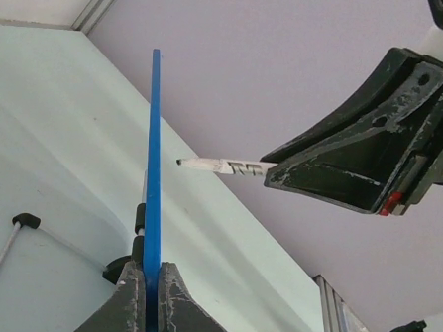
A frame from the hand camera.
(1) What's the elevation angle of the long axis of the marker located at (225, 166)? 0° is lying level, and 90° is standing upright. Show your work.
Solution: Ends: left (176, 162); right (276, 170)
Axis, right to left (right, down, forward): [-0.96, -0.09, -0.27]
Up: [0.72, -0.64, -0.26]
Result: 34°
